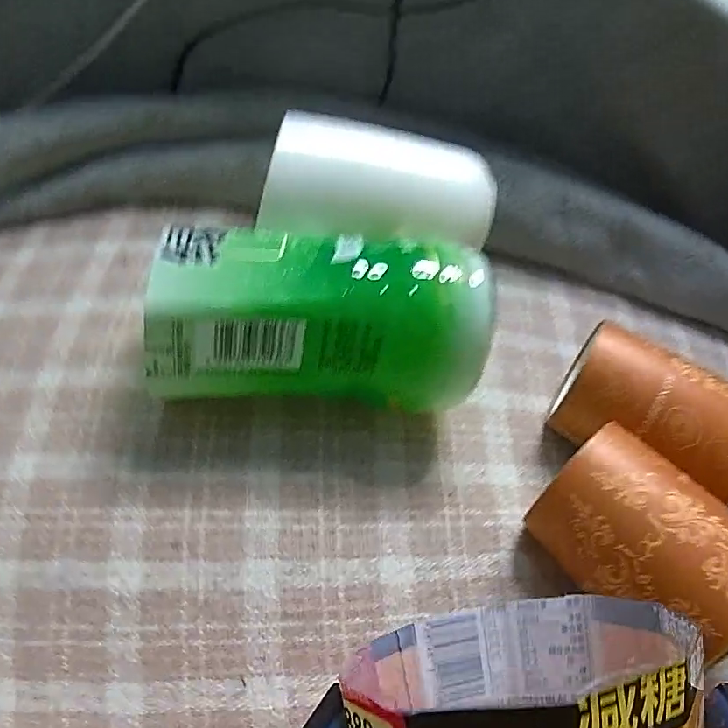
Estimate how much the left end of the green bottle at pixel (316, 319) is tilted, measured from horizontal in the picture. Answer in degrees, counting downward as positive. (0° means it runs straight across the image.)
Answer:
-5
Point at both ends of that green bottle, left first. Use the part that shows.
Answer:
(144, 311) and (490, 343)
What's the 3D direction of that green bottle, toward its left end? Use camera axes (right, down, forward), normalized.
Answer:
[-0.98, -0.12, -0.14]
